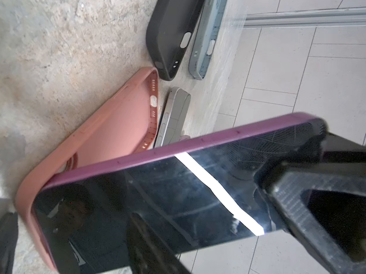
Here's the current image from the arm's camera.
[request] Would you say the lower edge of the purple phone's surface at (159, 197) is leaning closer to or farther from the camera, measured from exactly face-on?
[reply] farther from the camera
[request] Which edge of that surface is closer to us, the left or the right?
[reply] the left edge
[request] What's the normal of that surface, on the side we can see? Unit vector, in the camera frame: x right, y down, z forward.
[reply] x=0.51, y=0.41, z=-0.75
